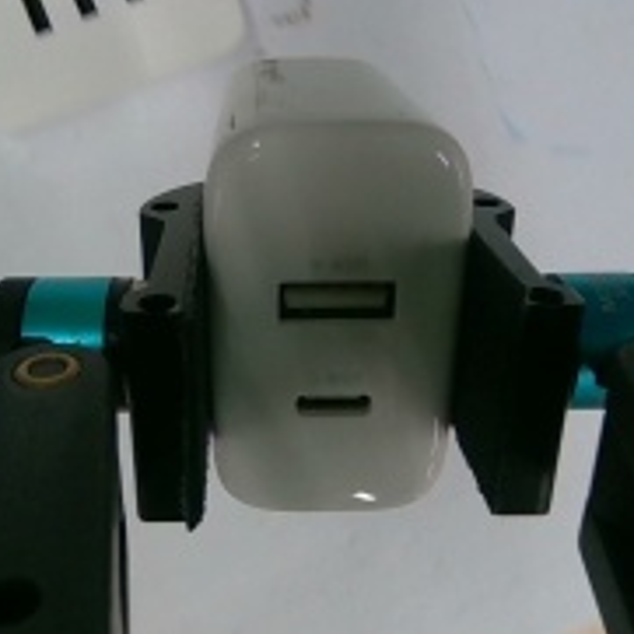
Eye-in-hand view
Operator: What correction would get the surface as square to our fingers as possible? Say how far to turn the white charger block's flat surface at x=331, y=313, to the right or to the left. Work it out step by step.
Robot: Normal (right, down, forward): x=0.08, y=0.40, z=-0.91
Fingers: x=-0.09, y=-0.39, z=0.92
Result: turn it 1° to the right
